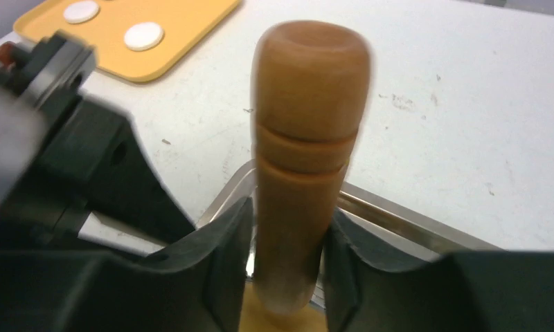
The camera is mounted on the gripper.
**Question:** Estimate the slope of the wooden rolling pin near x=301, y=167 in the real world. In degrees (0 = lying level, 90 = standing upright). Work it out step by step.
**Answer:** Ends: upper x=319, y=22; lower x=283, y=314
Axis, lower to upper (right, down, forward): (0.05, -0.81, -0.58)
Up: (-0.14, -0.54, -0.83)
Result: 66 degrees

